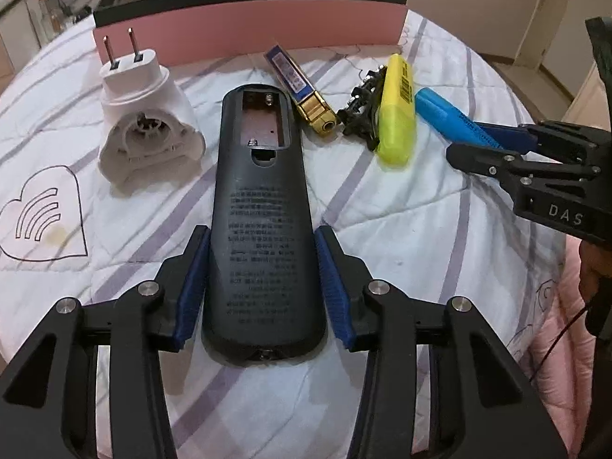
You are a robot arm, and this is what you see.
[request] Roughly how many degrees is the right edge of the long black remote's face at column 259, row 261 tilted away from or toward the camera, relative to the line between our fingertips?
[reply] Away from the camera by 2°
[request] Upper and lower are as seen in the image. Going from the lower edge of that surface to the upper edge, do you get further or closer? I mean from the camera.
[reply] Further
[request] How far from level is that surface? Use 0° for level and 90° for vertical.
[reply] 4°
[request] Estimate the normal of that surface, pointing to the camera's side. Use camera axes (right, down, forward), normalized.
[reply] x=0.17, y=-0.50, z=-0.85
